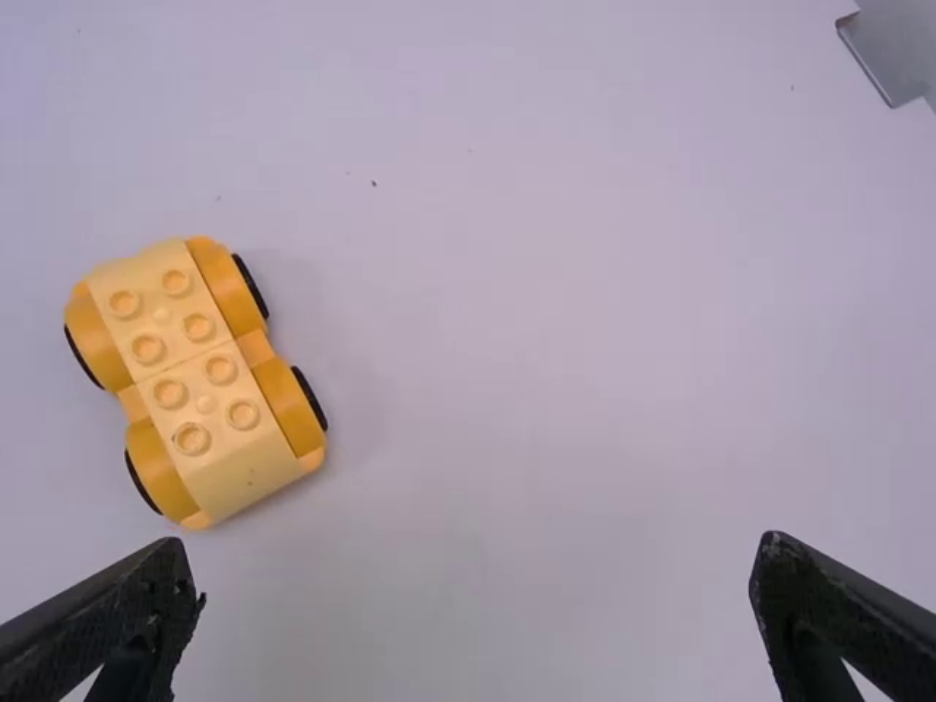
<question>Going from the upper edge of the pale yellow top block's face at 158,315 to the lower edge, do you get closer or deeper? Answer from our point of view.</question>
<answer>closer</answer>
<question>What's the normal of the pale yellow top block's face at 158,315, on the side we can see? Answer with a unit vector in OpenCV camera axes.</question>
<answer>x=0.24, y=-0.26, z=-0.94</answer>
